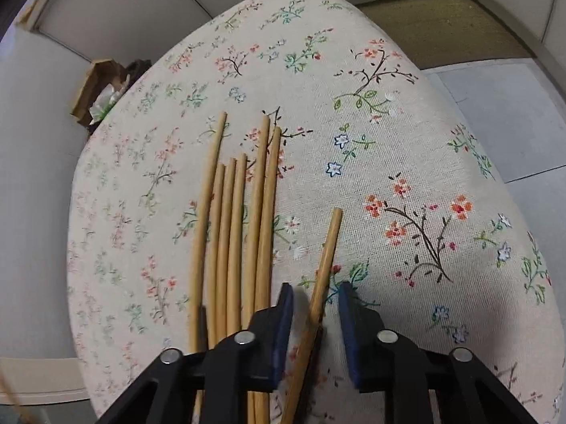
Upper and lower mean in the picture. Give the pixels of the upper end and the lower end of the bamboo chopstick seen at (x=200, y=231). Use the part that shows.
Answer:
(x=224, y=112) and (x=195, y=351)
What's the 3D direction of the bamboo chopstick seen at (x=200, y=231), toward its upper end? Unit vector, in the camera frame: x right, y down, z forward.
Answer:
[0.09, -0.97, 0.22]
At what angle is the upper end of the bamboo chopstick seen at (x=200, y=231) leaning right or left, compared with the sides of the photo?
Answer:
7 degrees right
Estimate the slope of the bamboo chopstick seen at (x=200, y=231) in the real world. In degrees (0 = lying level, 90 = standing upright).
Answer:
1 degree
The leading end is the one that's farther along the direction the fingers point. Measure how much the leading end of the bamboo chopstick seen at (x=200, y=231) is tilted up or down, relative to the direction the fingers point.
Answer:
66 degrees up
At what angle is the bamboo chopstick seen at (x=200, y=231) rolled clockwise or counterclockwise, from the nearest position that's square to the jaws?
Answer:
4 degrees clockwise
